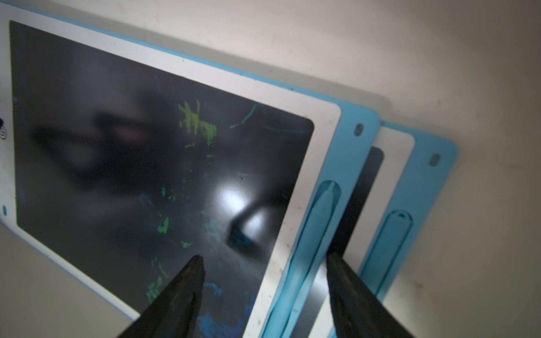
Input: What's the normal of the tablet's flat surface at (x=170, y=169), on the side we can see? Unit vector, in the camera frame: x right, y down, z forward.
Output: [-0.26, 0.24, -0.93]
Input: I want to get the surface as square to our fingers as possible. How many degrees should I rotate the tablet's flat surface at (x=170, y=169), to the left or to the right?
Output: turn it to the right by 17 degrees
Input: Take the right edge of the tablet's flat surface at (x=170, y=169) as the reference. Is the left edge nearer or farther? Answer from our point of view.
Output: farther
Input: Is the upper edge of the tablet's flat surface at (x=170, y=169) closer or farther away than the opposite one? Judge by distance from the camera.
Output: closer
